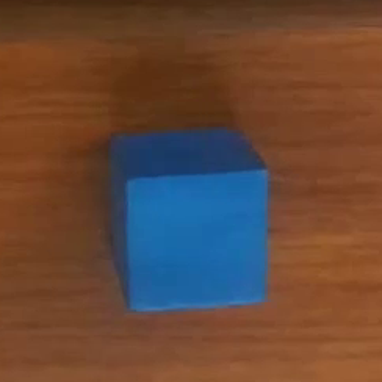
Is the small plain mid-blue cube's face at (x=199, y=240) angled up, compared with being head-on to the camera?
no
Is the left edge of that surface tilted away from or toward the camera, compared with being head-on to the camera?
toward
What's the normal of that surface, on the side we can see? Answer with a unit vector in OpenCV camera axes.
[0.17, 0.37, -0.91]
